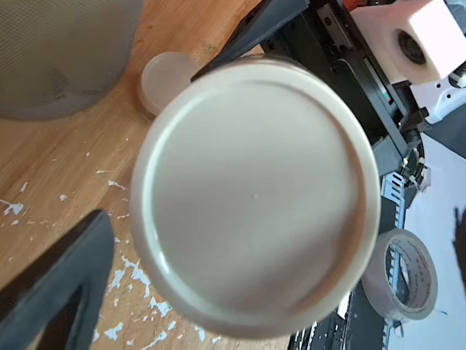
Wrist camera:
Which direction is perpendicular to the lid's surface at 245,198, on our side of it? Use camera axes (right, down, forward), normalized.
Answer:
(-0.09, 0.39, -0.92)
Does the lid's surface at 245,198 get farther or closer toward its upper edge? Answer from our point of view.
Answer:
closer
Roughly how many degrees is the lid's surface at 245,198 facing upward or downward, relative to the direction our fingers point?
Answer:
upward by 25 deg
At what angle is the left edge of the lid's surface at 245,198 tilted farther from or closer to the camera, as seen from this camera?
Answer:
farther from the camera by 3 deg
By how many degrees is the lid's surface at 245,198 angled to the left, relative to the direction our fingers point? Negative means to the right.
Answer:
-2
